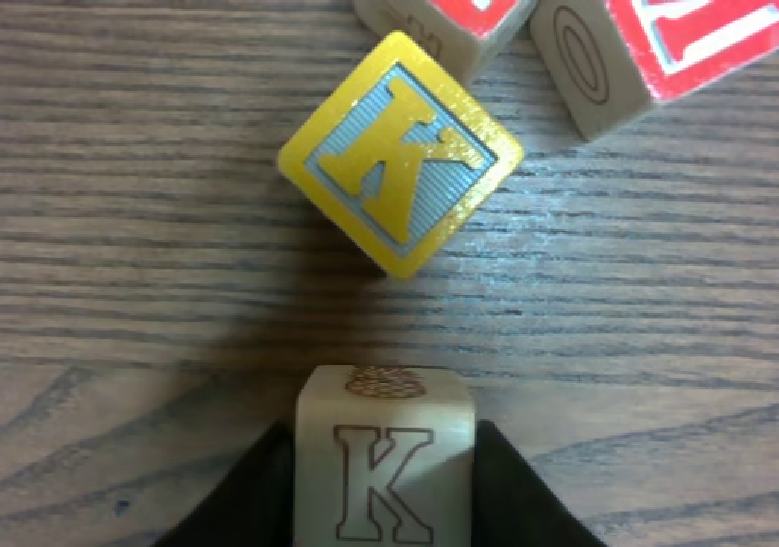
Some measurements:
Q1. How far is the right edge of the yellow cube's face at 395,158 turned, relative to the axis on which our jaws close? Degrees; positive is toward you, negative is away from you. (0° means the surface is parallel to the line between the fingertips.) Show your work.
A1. Normal (right, down, forward): x=-0.01, y=0.06, z=-1.00
Line between the fingertips: x=1.00, y=0.01, z=0.03
Result: 2

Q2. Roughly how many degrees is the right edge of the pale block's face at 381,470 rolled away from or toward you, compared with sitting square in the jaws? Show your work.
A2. Normal (right, down, forward): x=-0.01, y=-0.09, z=-1.00
Line between the fingertips: x=1.00, y=0.01, z=0.03
Result: 3 degrees toward.

